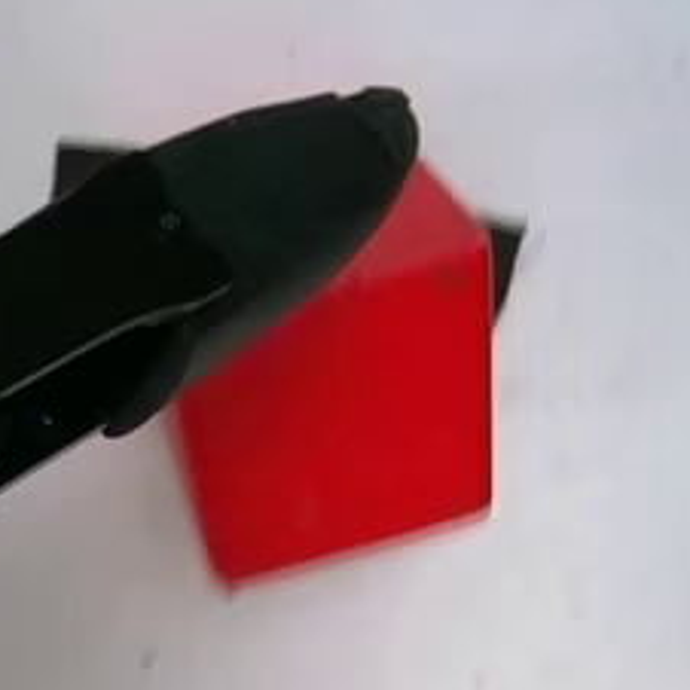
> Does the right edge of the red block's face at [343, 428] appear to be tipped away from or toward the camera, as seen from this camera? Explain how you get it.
Normal (right, down, forward): [0.33, 0.46, -0.82]
Result: away
